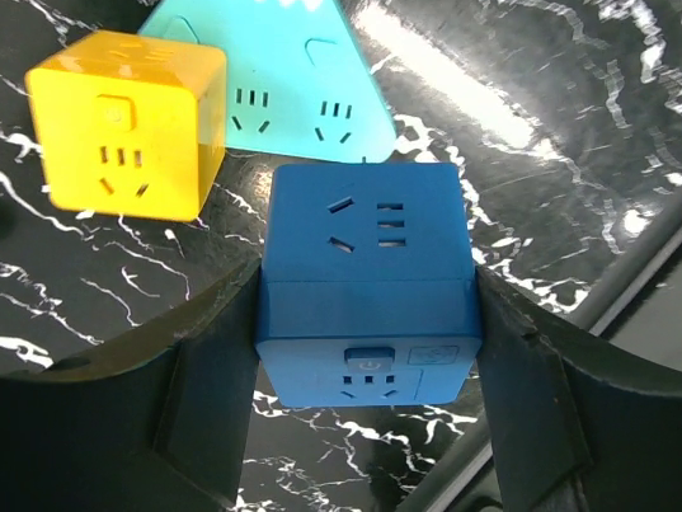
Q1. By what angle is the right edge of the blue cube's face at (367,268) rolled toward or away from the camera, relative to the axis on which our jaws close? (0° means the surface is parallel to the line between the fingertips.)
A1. 1° away.

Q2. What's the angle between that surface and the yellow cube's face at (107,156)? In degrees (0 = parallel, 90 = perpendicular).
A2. 69°.

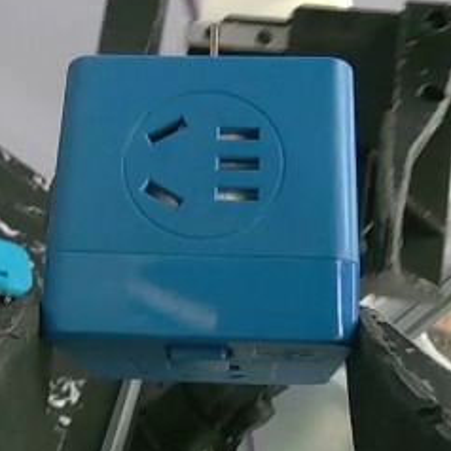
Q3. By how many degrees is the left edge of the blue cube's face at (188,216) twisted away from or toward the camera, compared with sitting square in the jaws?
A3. 4° away.

